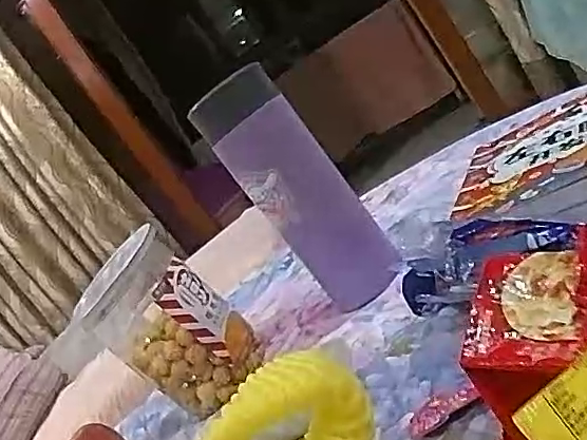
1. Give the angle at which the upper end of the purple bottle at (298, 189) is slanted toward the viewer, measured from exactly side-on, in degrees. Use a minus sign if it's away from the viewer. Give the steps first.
Ends: upper (222, 81); lower (376, 297)
Axis, lower to upper (right, down, forward): (-0.59, -0.79, -0.13)
Result: 6
